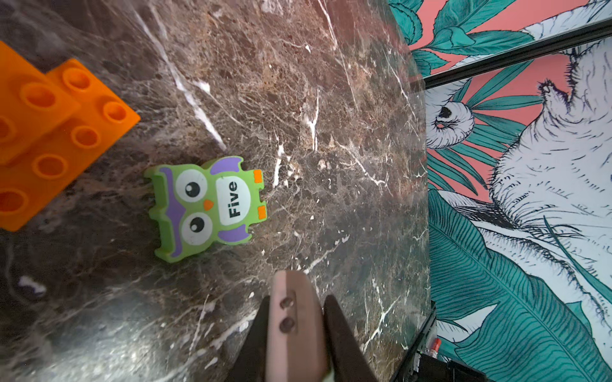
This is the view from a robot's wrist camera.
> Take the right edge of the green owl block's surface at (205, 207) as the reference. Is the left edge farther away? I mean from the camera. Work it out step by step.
Normal (right, down, forward): (0.78, -0.02, -0.63)
Result: no
